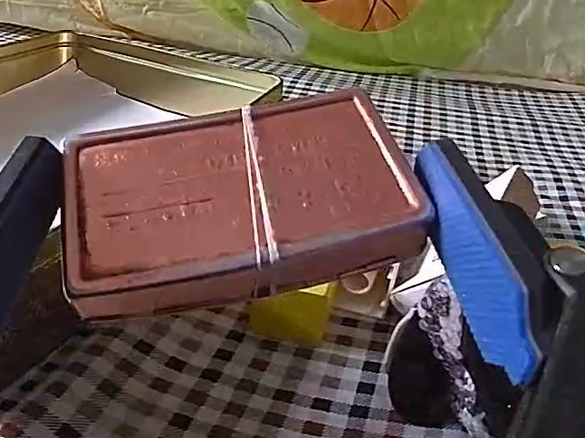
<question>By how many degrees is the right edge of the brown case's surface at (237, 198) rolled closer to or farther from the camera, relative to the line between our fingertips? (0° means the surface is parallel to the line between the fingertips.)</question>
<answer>1° closer to the camera</answer>
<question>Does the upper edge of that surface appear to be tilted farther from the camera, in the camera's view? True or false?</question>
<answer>true</answer>
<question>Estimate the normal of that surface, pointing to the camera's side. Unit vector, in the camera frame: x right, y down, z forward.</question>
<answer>(0.06, -0.56, -0.83)</answer>
